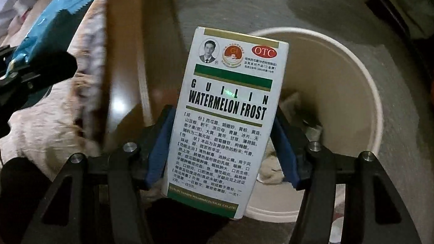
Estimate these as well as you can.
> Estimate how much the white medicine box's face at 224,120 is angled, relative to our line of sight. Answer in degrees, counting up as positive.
-8
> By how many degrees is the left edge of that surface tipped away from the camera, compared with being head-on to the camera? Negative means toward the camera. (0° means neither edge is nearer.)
10
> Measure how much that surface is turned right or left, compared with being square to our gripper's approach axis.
Left by 13 degrees
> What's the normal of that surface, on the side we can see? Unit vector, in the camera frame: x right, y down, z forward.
(-0.21, 0.14, -0.97)
